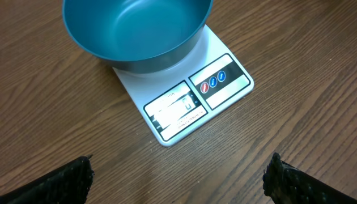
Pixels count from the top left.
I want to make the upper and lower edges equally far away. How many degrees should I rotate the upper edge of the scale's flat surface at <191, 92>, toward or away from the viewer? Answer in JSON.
{"turn": "toward", "degrees": 17}
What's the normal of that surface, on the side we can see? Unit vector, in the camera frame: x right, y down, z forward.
(-0.03, -0.24, -0.97)
